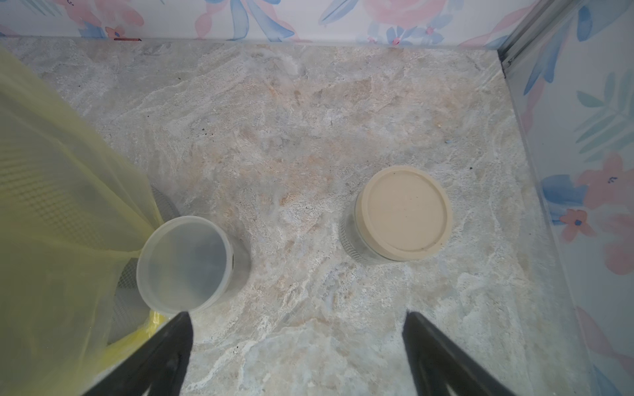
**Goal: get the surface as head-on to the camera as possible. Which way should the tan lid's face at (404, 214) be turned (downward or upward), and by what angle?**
turn it downward by 14°

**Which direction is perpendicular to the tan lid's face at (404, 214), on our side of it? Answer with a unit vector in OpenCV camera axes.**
[0.05, -0.29, -0.96]

